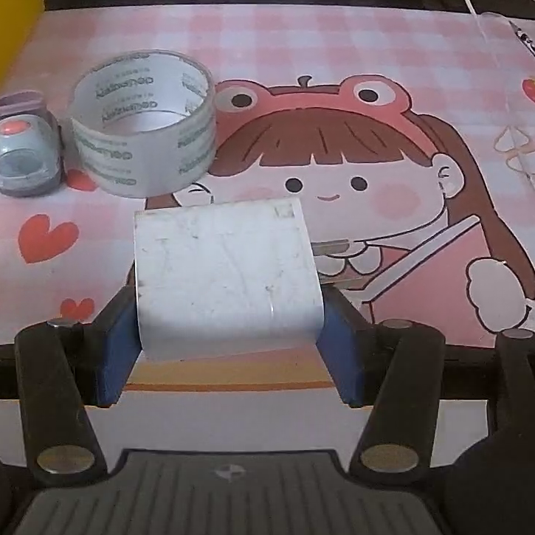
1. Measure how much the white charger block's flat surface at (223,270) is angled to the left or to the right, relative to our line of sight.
0°
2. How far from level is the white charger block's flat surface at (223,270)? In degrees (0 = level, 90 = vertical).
10°
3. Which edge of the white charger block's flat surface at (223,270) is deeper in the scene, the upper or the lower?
the upper edge
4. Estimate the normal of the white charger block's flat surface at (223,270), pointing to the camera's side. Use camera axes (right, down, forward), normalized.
(0.07, -0.45, -0.89)
